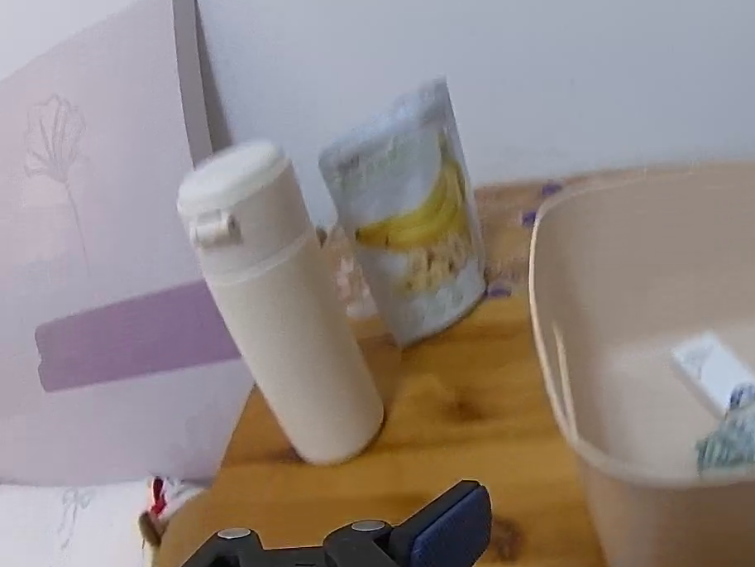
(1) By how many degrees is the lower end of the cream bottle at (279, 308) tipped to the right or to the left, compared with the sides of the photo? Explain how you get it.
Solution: Ends: lower (352, 458); upper (222, 151)
Result: 23° right.
